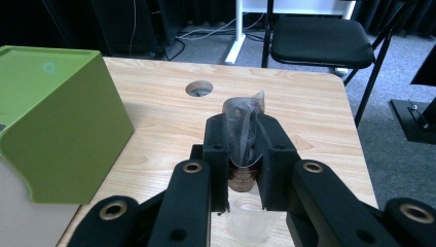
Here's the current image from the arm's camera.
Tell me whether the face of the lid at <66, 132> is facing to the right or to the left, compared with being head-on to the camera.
to the right

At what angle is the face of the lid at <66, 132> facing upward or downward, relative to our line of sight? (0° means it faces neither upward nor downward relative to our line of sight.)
downward by 10°

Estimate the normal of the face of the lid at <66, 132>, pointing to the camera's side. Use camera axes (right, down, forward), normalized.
(0.98, 0.10, -0.16)

